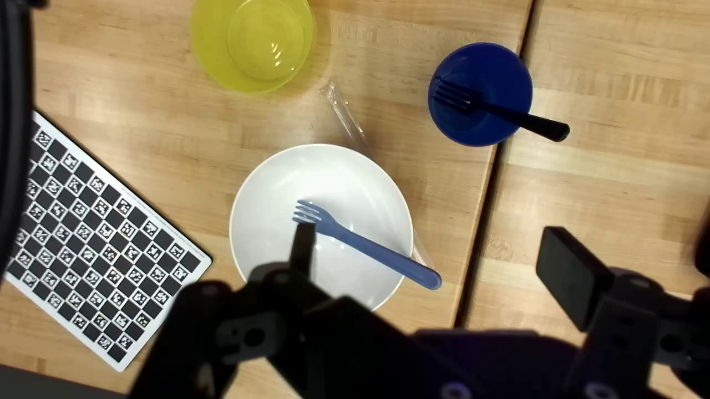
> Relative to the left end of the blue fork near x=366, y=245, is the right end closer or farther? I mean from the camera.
Closer.
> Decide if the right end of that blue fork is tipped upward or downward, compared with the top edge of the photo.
Downward.
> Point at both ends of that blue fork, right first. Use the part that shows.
x=440, y=286 and x=294, y=206
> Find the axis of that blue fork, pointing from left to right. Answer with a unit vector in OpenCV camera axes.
x=0.77, y=0.37, z=-0.52
